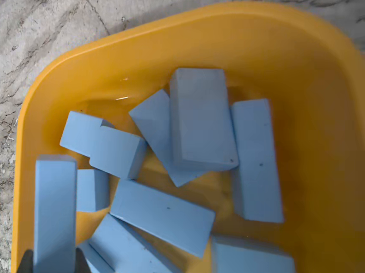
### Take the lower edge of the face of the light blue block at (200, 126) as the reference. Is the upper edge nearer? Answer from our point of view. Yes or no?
no

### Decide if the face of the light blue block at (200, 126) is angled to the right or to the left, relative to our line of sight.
right

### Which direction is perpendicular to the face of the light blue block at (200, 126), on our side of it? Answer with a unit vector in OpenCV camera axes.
(0.24, -0.27, -0.93)

